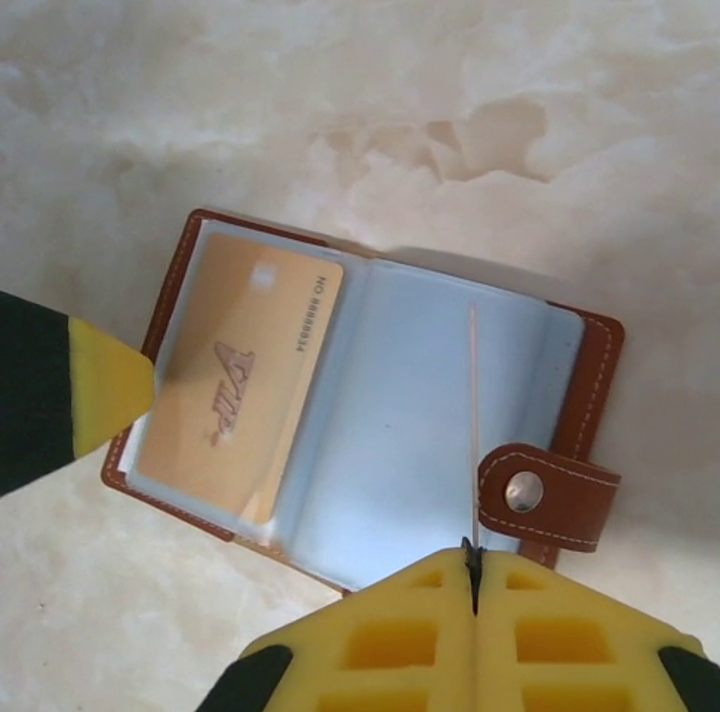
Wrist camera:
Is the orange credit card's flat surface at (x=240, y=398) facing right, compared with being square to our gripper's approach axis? nope
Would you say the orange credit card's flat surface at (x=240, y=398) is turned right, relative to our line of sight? nope
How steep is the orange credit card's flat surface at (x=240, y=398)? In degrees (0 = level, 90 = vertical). 1°
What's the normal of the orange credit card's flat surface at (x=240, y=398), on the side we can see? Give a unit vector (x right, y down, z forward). (-0.46, -0.11, -0.88)
